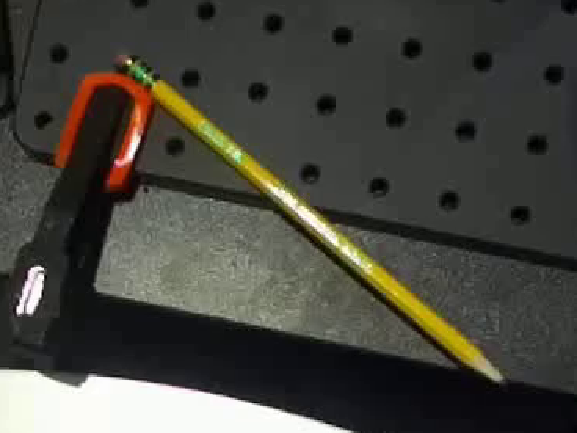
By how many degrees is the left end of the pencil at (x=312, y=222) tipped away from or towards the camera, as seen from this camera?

5 degrees away

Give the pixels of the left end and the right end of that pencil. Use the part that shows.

(x=122, y=59) and (x=500, y=384)

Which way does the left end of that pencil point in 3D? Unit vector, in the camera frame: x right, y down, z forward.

[-0.76, -0.64, 0.10]

